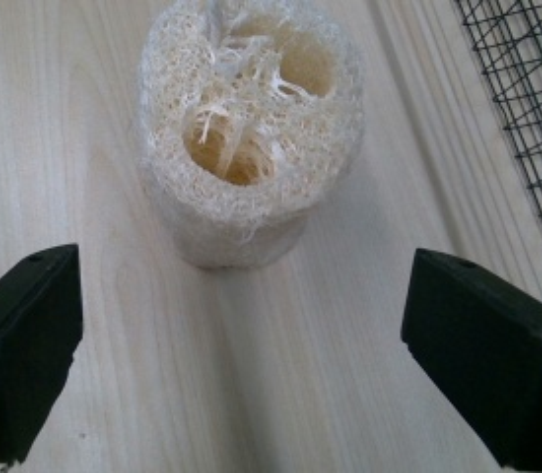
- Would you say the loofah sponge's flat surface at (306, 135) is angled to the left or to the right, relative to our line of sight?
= right
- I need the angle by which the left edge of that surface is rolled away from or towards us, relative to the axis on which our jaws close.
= 6° towards
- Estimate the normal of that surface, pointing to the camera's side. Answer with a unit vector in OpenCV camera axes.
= x=0.27, y=-0.05, z=-0.96
